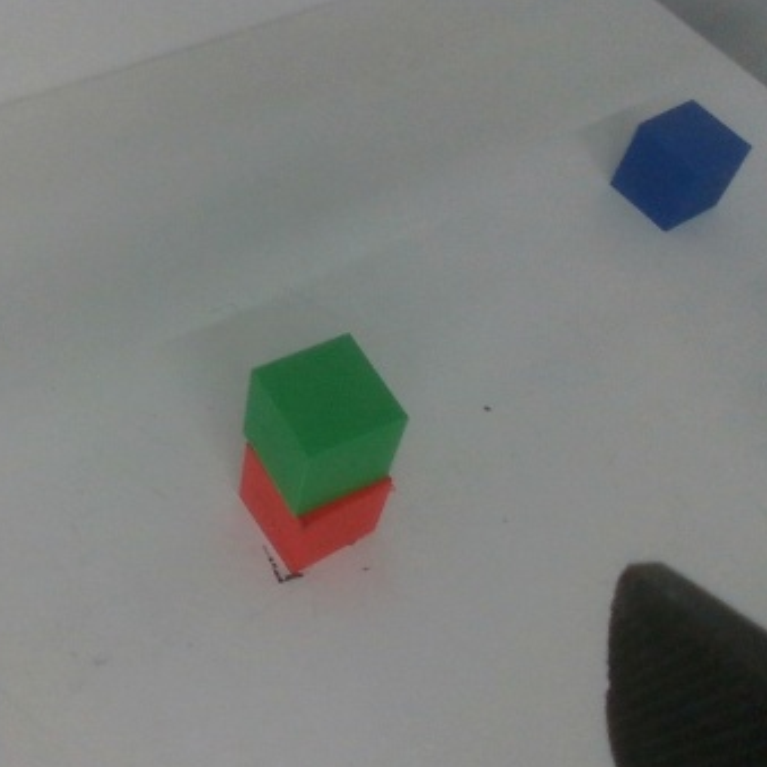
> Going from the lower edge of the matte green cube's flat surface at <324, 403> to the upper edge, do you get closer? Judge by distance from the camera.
no
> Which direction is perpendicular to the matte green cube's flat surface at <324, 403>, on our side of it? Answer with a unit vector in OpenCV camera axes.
[0.14, -0.56, -0.81]
